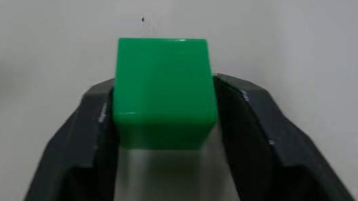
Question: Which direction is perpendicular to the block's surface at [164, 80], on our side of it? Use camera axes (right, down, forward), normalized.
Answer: (0.09, -0.46, -0.89)

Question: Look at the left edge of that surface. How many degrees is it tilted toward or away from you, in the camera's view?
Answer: toward by 3 degrees

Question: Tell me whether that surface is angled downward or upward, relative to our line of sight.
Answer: up

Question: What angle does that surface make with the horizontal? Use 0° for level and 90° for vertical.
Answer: 1 degree

